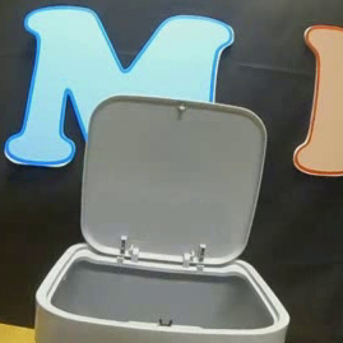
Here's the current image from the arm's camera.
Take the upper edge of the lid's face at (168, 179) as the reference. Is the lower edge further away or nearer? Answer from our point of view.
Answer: Further away.
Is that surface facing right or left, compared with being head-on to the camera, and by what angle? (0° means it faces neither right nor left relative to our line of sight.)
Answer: 2 degrees right.
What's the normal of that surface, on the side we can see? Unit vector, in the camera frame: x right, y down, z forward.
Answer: (0.04, 0.17, -0.98)
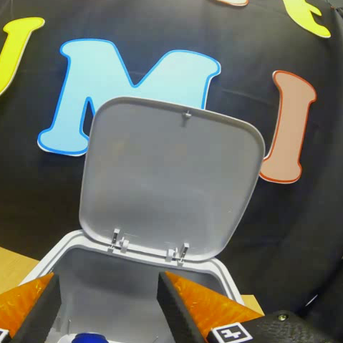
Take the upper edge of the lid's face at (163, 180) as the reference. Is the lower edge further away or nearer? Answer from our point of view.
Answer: Further away.
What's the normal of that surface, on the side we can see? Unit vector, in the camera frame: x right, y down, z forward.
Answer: (0.07, 0.23, -0.97)
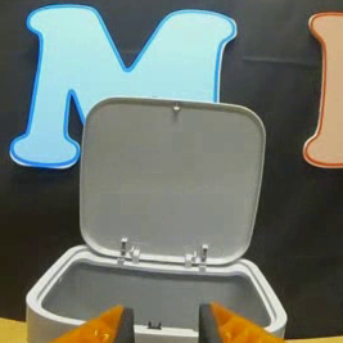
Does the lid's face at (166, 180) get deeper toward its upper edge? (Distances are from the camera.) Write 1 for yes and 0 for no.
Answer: 0
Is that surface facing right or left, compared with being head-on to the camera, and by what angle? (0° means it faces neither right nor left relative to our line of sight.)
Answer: 1 degree left.
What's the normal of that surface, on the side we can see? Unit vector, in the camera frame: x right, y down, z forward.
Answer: (-0.01, 0.21, -0.98)
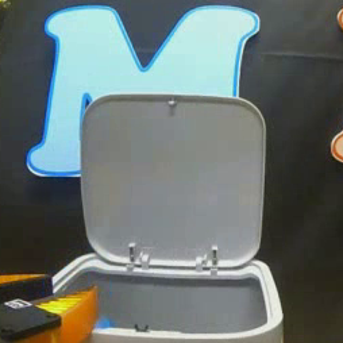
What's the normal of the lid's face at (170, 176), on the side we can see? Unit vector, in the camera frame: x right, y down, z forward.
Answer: (-0.14, 0.16, -0.98)
